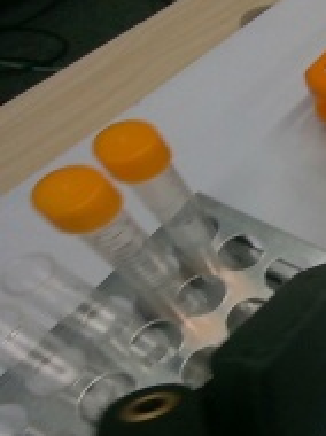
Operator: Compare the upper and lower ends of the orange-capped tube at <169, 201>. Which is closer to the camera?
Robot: the upper end
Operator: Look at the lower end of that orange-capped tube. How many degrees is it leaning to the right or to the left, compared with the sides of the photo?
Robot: 36° to the right
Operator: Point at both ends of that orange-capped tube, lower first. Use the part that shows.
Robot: <219, 269> and <113, 124>
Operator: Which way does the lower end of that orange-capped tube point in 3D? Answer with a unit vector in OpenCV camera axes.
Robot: (0.40, 0.62, 0.67)
